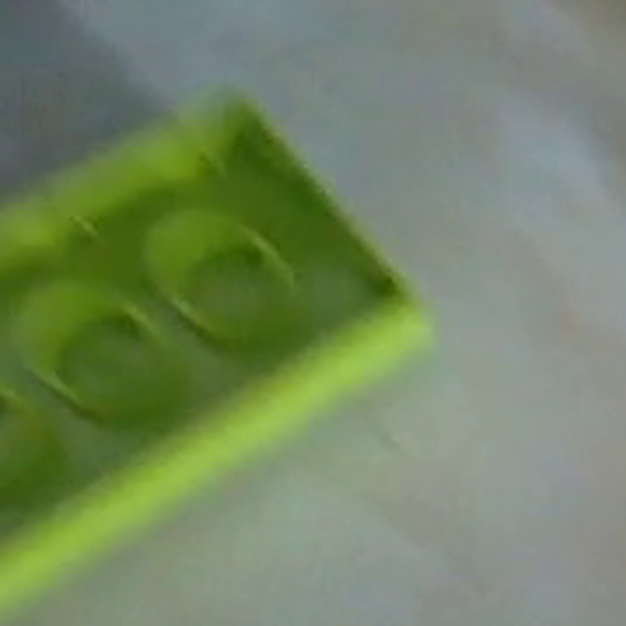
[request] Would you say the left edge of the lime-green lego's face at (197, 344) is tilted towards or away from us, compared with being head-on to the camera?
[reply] Away
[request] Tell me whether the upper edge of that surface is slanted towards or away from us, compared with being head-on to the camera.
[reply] Away
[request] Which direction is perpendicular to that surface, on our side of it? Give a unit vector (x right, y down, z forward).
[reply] x=-0.15, y=-0.38, z=-0.91
